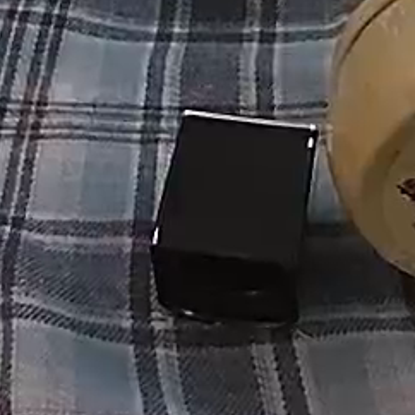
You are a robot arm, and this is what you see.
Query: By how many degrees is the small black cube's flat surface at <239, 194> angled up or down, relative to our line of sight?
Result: 37 degrees up.
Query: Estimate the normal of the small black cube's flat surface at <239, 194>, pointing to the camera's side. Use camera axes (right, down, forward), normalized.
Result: [-0.06, -0.59, -0.80]
